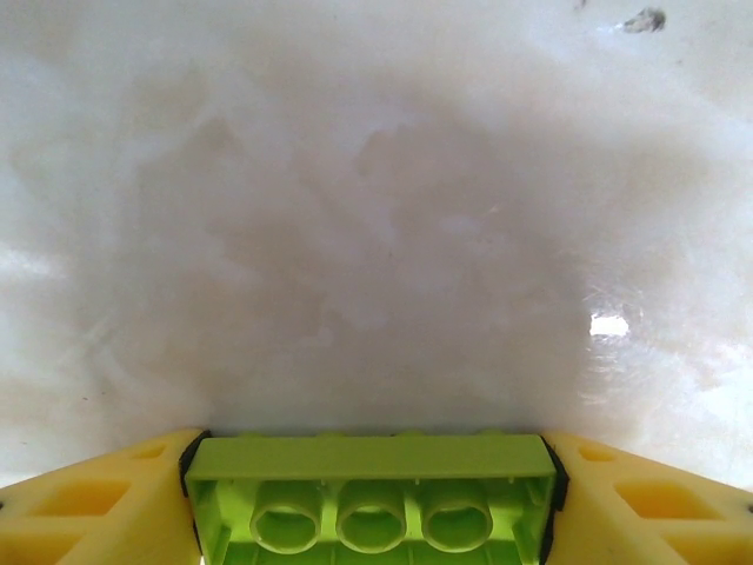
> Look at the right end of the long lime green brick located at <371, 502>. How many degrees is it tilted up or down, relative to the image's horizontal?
1 degree up.
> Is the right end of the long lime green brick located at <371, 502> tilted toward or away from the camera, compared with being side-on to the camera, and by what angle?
1 degree toward the camera.
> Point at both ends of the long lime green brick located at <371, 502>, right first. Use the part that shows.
<560, 498> and <181, 503>
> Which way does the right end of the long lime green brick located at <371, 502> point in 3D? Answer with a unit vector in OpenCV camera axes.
(1.00, -0.02, 0.00)
